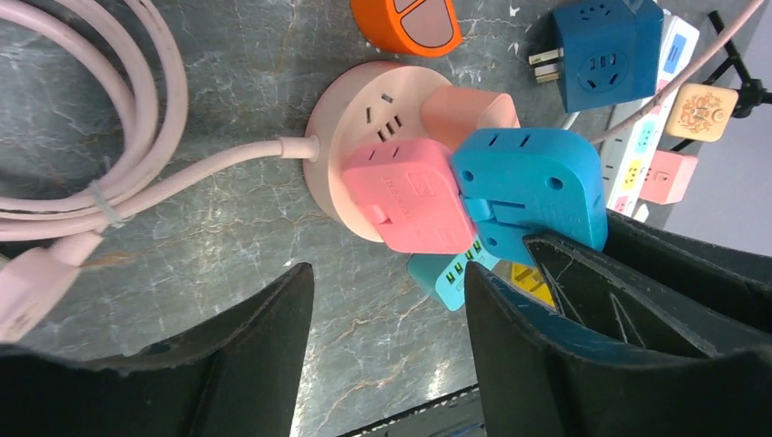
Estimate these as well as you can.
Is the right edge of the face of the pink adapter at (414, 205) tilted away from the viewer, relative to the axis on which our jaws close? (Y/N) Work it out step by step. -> Normal (right, down, forward): x=-0.41, y=0.72, z=-0.56
Line between the fingertips: x=1.00, y=-0.01, z=-0.01
Result: N
